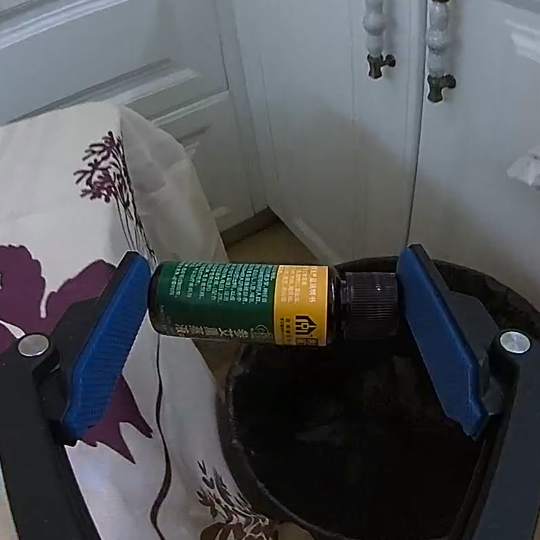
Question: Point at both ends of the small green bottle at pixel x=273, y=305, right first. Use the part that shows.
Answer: x=398, y=303 and x=148, y=298

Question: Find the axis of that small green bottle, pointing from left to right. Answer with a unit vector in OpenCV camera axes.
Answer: [1.00, 0.02, -0.06]

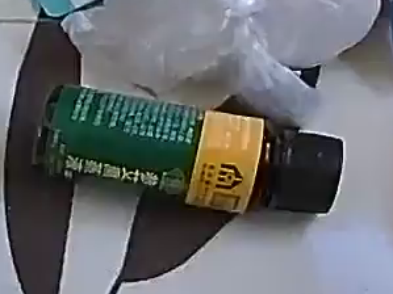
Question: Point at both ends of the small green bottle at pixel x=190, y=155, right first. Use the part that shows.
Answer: x=338, y=184 and x=43, y=116

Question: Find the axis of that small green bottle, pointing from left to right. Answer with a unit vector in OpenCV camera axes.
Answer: [0.97, 0.25, 0.07]

